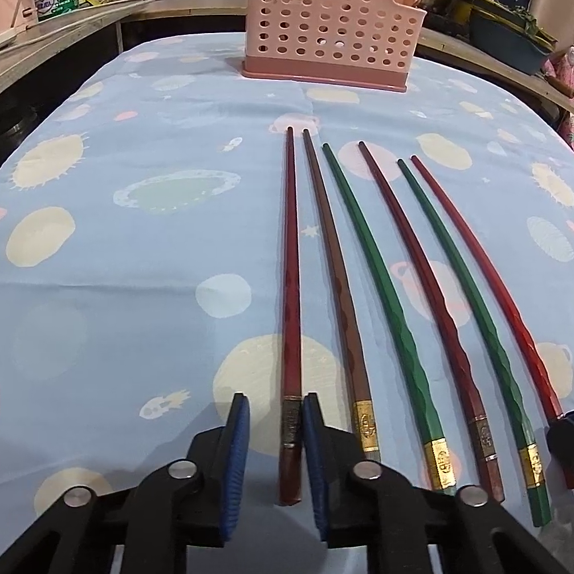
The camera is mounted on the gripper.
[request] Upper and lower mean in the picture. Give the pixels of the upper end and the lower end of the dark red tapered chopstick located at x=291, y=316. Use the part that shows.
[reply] x=289, y=127 and x=290, y=504
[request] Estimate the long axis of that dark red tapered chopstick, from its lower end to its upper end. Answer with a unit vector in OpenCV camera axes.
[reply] x=0.00, y=-0.81, z=0.59
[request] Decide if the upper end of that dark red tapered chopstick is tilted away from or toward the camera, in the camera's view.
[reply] away
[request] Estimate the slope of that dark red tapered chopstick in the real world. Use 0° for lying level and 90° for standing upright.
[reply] 0 degrees
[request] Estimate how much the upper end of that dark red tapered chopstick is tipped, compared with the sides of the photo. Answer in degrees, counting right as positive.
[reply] 0
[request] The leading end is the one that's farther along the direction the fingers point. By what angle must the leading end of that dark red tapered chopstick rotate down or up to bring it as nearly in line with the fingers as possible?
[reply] turn it down by 42 degrees
